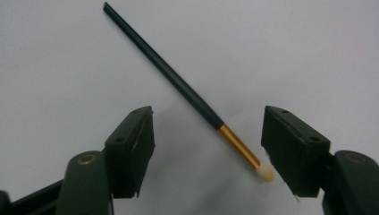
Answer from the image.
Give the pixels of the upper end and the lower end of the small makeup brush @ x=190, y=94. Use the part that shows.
x=103, y=4 and x=272, y=179

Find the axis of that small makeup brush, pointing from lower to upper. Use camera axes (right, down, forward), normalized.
x=-0.70, y=-0.72, z=-0.01

